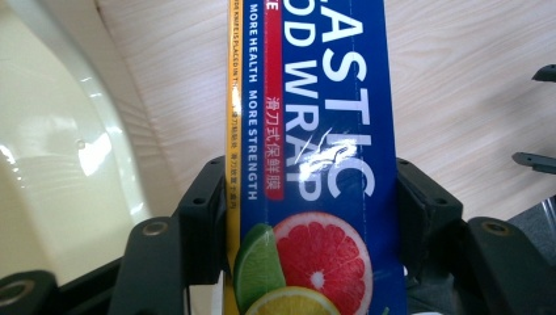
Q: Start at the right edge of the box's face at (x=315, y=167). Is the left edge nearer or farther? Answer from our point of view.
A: nearer
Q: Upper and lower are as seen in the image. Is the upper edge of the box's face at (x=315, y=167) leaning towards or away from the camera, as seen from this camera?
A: away from the camera
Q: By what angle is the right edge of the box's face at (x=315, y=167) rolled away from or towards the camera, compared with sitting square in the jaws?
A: away from the camera by 7°
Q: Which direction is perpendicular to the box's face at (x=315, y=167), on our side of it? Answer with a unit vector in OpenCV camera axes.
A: (0.11, -0.19, -0.97)
